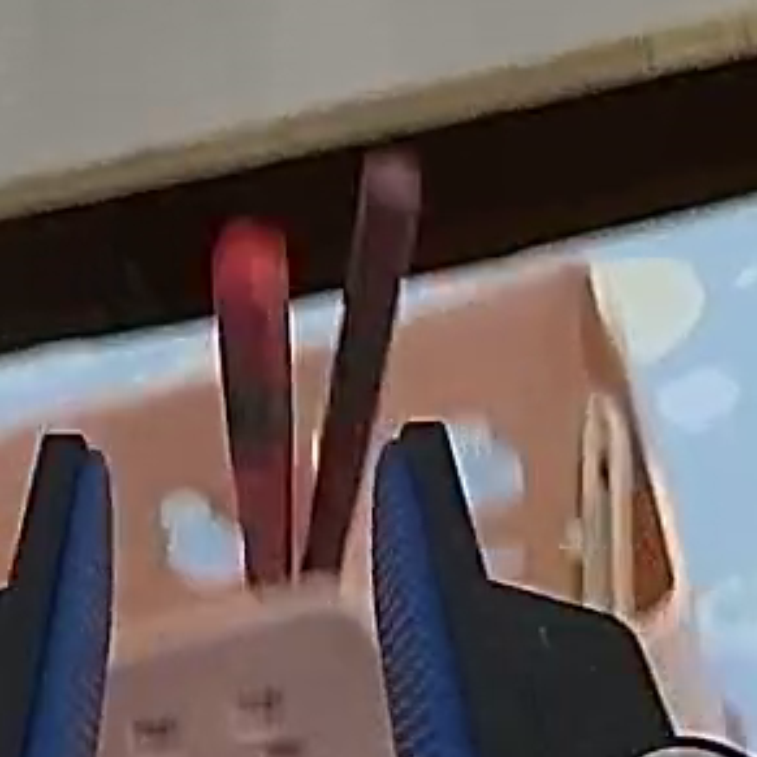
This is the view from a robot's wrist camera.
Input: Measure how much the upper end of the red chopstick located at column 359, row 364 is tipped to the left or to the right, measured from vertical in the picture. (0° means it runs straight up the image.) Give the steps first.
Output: Ends: upper column 400, row 150; lower column 317, row 577
Result: 11° right
